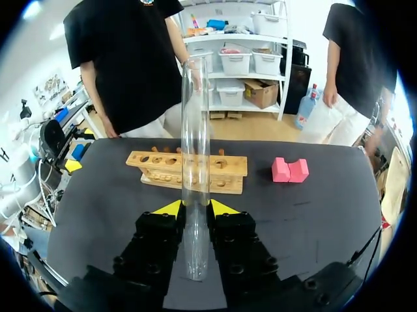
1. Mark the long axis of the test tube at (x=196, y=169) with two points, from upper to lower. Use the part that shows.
(x=195, y=57) and (x=198, y=280)
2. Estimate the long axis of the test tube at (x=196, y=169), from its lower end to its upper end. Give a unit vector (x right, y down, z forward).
x=-0.02, y=-0.99, z=0.10
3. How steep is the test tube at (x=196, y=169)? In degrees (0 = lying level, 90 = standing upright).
32°
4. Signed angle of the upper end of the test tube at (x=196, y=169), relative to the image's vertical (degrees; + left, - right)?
1
